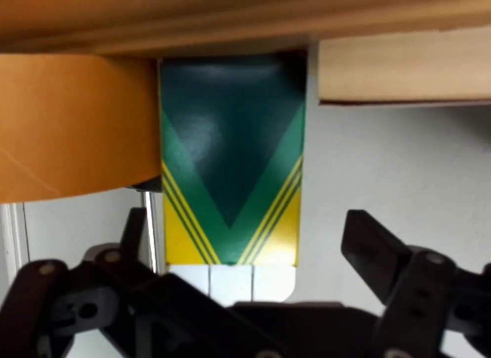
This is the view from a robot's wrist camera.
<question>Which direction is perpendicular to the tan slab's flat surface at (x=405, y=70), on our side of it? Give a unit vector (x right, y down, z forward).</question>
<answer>(-0.20, 0.32, -0.92)</answer>
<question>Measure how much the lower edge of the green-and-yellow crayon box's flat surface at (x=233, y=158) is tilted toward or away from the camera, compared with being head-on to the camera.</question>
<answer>10° away.</answer>
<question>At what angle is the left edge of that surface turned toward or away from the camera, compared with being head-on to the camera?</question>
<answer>2° toward.</answer>
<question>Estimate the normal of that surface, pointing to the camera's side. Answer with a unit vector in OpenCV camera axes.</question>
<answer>(0.06, 0.23, -0.97)</answer>
